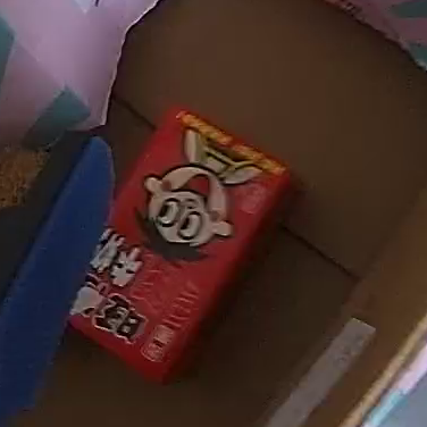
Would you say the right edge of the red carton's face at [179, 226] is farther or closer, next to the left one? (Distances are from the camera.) Closer.
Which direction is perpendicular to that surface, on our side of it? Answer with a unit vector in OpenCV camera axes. (-0.28, -0.05, -0.96)
